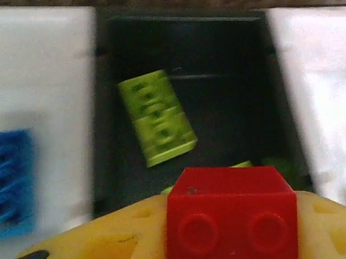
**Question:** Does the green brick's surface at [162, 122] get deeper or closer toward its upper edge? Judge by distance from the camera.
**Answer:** Deeper

